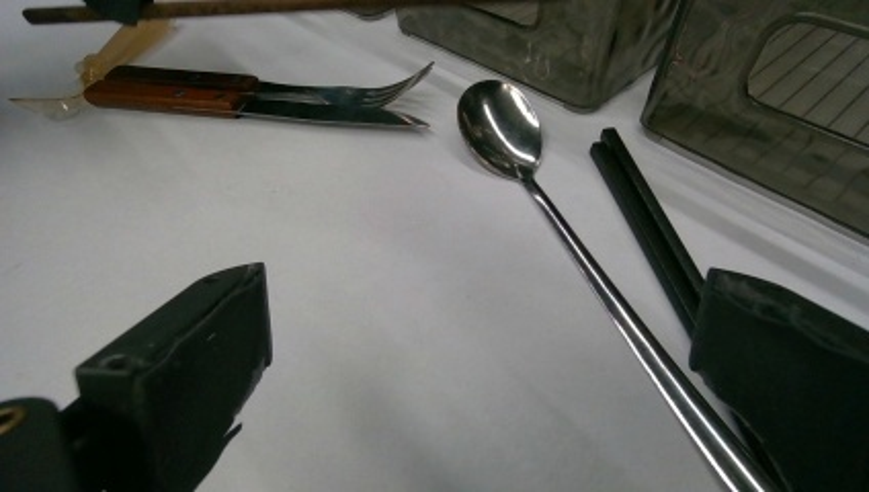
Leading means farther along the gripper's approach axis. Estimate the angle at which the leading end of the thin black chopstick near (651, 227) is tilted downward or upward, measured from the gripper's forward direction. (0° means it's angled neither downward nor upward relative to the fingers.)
33 deg upward.

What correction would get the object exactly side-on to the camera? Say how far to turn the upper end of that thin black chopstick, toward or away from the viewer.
Turn it 36 deg toward the viewer.

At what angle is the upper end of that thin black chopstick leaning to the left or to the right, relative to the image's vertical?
28 deg to the left.

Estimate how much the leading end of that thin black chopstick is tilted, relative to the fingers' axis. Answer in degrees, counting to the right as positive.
-6

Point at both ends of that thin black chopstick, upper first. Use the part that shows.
(600, 132) and (705, 329)

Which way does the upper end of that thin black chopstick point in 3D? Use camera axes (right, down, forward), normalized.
x=-0.09, y=-0.77, z=0.63

